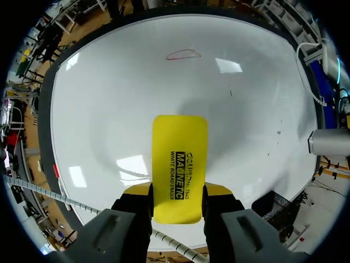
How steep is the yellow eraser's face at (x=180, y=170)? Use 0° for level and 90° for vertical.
5 degrees.
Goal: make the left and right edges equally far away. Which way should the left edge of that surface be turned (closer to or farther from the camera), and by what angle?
Turn it farther from the camera by 3 degrees.
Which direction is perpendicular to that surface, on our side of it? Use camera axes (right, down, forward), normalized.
(0.00, -0.09, -1.00)
